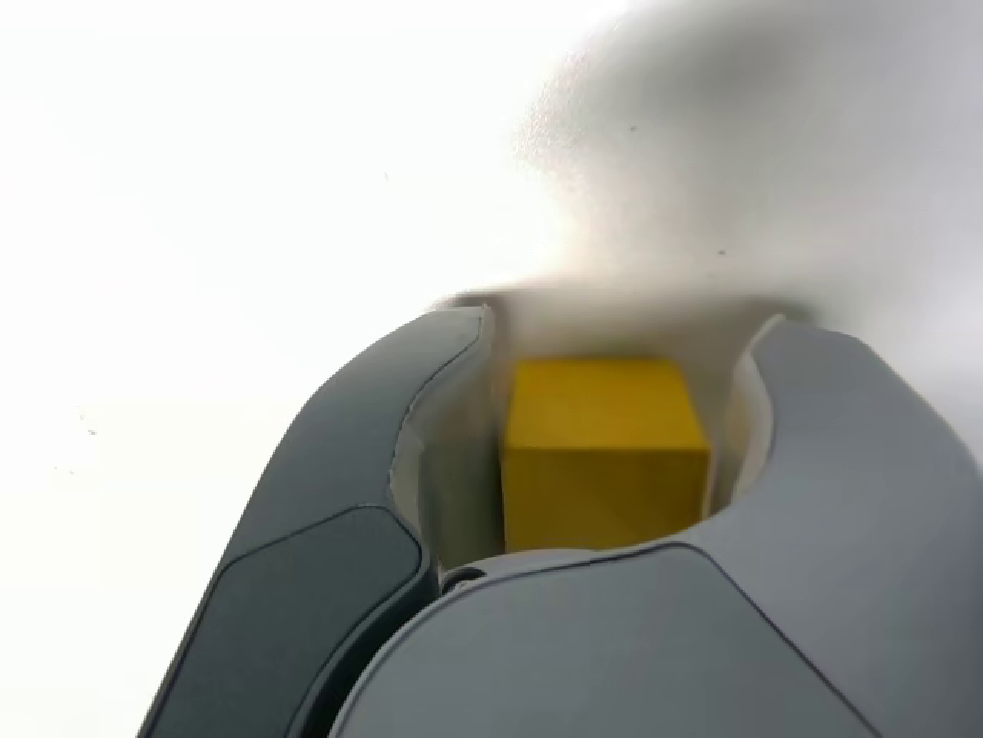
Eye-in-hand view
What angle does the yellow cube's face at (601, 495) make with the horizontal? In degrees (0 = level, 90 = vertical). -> 6 degrees
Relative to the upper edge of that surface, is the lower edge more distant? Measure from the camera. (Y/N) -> Y
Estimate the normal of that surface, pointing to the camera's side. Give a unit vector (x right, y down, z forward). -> (-0.10, 0.36, -0.93)
